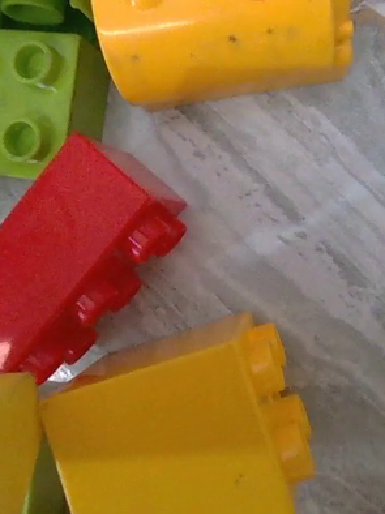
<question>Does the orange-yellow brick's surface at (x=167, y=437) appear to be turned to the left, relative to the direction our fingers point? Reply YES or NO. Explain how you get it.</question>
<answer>Normal (right, down, forward): [-0.19, 0.05, -0.98]
Fingers: [0.03, -0.52, 0.85]
Result: YES</answer>
